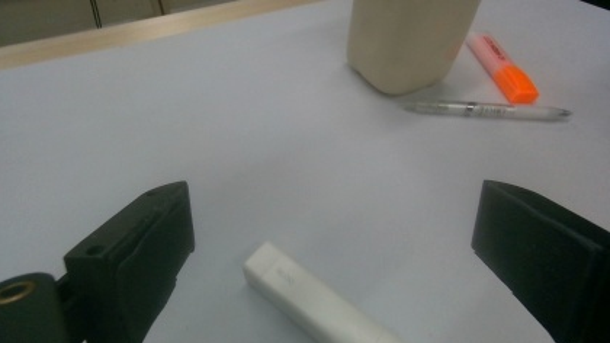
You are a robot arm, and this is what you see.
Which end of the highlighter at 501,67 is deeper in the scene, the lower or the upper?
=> upper
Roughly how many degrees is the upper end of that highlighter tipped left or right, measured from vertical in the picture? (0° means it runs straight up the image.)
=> 40° left
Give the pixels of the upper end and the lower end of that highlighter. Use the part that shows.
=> 472,32 and 530,103
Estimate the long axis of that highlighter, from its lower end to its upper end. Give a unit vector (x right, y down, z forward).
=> x=-0.05, y=-0.76, z=0.65
